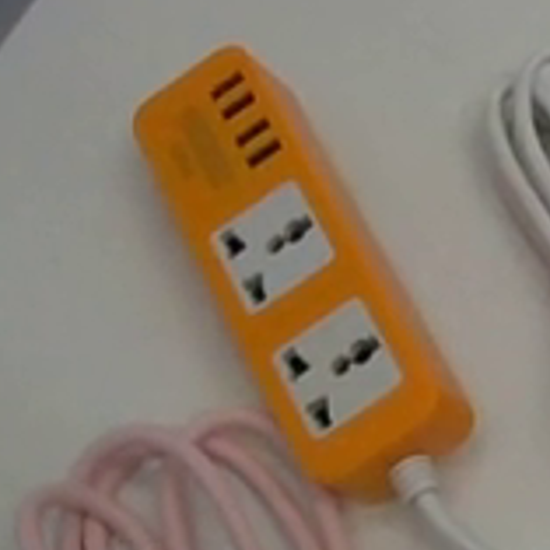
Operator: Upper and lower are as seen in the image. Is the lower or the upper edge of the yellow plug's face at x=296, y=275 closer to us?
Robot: lower
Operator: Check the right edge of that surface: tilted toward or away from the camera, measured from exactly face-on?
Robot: toward
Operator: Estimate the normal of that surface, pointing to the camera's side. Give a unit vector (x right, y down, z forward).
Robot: x=-0.48, y=-0.33, z=-0.81
